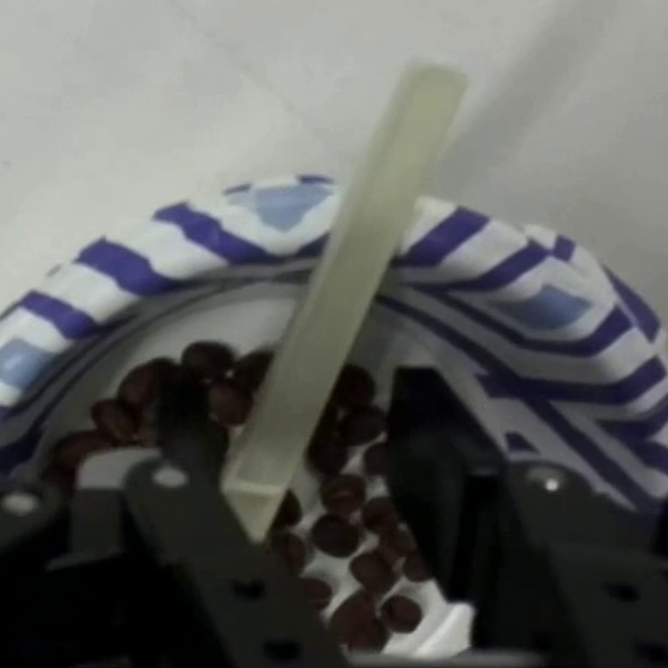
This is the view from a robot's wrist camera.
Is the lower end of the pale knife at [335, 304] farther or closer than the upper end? Farther.
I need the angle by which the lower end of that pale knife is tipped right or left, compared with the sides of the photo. 24 deg left.
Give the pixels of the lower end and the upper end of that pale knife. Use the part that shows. [234, 532] and [442, 64]
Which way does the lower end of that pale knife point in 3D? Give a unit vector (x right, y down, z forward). x=-0.36, y=0.82, z=0.45
